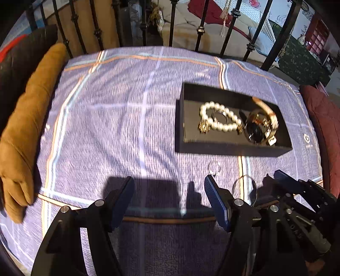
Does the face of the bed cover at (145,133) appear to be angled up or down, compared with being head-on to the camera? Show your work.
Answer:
Normal (right, down, forward): [0.09, -0.41, -0.91]
Result: Up.
